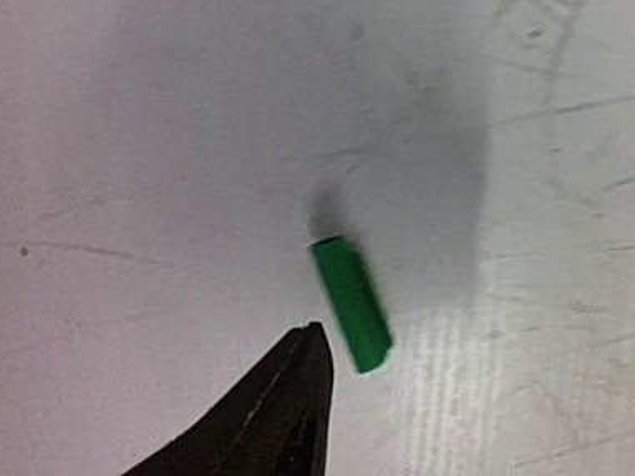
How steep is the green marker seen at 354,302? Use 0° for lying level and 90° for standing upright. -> 3°.
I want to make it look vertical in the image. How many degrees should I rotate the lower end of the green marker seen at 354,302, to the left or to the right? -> Turn it 21° left.
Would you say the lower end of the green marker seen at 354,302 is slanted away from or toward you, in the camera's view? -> Away.
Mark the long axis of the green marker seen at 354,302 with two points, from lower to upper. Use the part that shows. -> 380,367 and 331,236
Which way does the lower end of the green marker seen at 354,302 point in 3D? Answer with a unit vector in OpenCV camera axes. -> [0.31, 0.94, 0.13]
